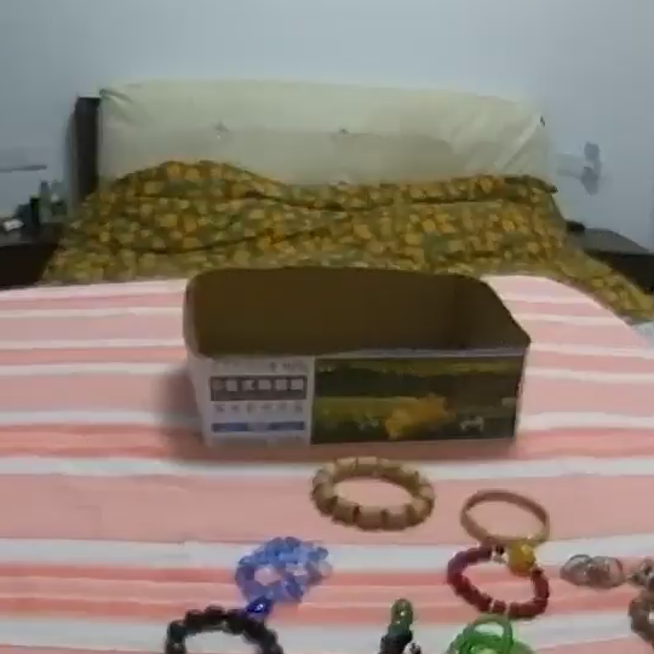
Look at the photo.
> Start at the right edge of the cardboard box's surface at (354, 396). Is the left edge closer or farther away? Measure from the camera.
closer
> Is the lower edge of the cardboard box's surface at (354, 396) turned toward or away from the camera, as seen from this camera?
away
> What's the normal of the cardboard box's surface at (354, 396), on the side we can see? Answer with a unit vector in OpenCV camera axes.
[0.17, 0.35, -0.92]
